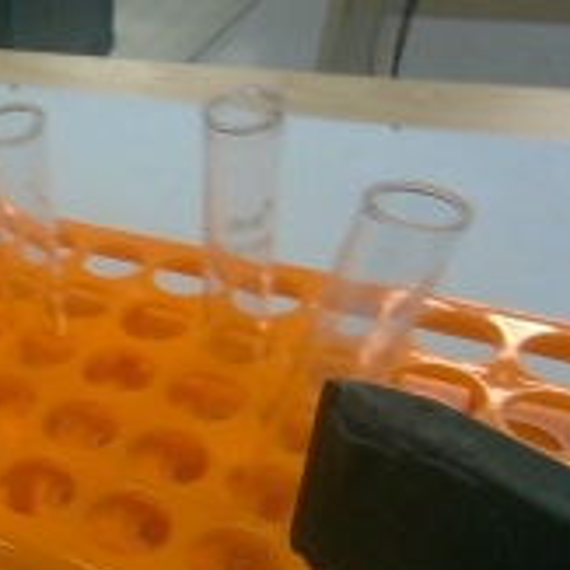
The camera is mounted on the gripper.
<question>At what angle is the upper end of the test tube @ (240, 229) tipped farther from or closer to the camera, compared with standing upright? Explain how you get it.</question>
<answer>Ends: upper (243, 88); lower (237, 361)
Axis, lower to upper (right, down, forward): (0.03, -0.71, -0.71)
Up: (0.15, -0.81, -0.57)
Result: 10 degrees closer.</answer>
